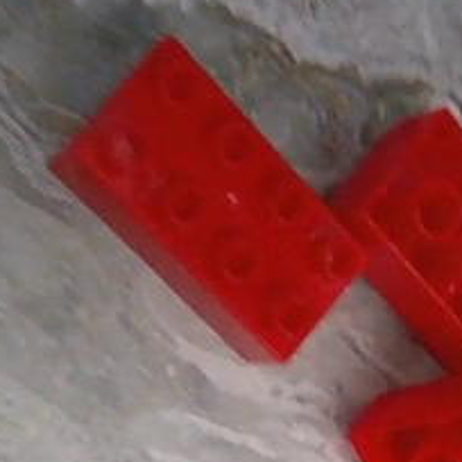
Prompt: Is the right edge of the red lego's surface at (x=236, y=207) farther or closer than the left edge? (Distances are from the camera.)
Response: Farther

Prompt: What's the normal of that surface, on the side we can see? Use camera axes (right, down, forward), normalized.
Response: [0.37, -0.09, -0.93]

